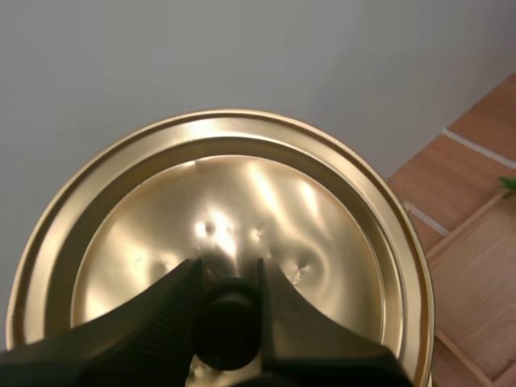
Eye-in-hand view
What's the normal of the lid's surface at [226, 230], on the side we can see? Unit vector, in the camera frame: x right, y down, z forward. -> [0.00, -0.13, -0.99]
